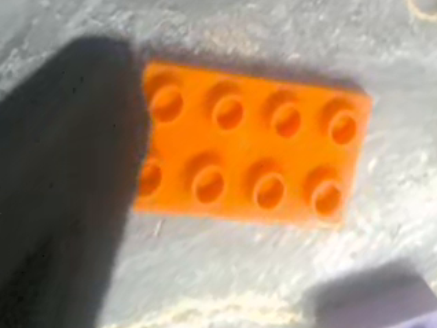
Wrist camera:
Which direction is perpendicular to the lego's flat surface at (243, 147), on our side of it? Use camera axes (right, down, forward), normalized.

x=0.10, y=0.25, z=-0.96

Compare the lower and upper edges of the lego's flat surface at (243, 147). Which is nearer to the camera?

Upper

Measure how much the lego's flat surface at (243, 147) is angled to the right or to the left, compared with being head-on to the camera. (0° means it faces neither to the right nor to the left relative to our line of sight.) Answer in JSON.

{"direction": "right", "degrees": 7}

